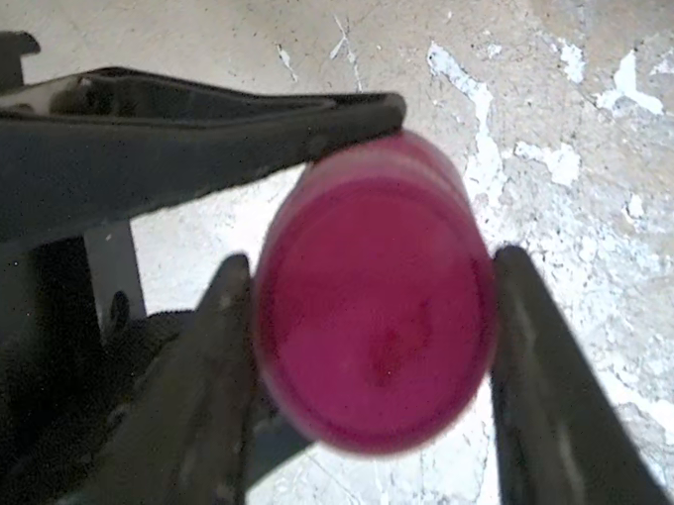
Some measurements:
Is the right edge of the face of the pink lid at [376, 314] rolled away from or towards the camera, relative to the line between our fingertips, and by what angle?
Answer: towards the camera by 2°
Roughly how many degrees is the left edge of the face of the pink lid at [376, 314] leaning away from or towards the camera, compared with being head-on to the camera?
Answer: away from the camera by 1°
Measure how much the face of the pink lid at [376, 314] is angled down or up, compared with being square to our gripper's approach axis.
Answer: up by 41°
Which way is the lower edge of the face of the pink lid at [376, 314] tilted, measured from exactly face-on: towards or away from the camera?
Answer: away from the camera
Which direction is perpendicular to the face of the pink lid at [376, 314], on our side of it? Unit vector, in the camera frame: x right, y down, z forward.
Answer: [-0.08, 0.19, -0.98]
